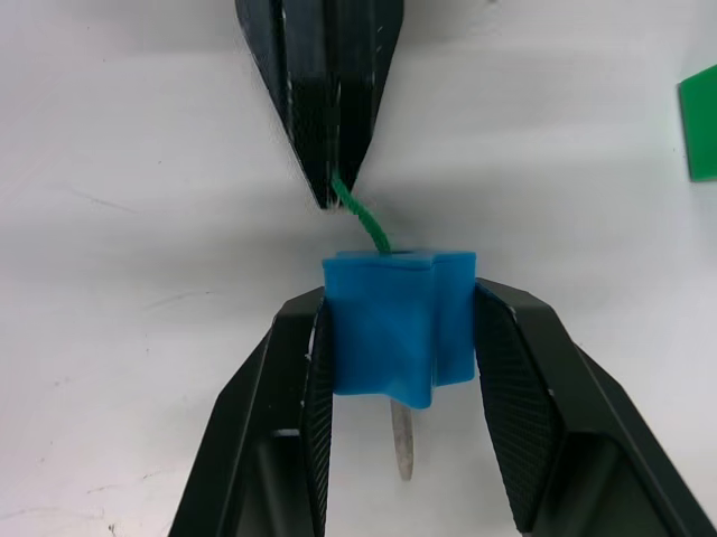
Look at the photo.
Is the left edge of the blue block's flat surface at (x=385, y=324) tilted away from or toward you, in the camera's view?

away

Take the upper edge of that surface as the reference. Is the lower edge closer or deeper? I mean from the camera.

deeper

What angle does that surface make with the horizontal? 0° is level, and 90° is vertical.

21°

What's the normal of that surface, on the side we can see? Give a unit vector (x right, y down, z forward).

(-0.23, 0.10, -0.97)

